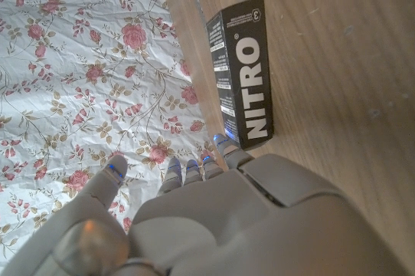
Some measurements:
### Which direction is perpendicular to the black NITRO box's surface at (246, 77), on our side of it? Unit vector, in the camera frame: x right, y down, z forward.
[0.28, 0.38, -0.88]

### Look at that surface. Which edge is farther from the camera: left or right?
the right edge

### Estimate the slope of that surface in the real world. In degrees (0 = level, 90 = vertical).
88 degrees

